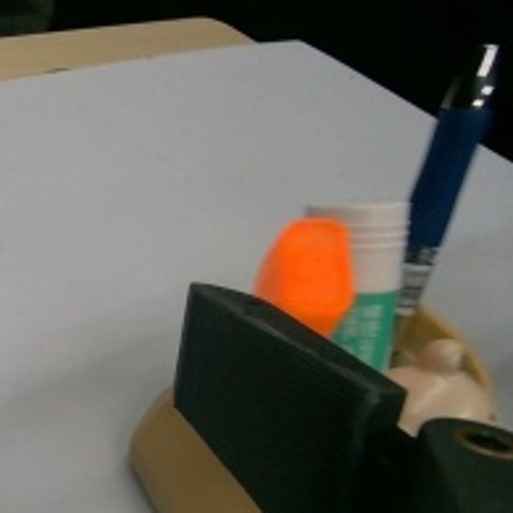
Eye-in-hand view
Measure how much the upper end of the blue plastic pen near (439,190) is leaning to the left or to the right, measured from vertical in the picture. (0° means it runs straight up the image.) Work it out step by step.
Ends: upper (486,45); lower (401,317)
Result: 17° right.

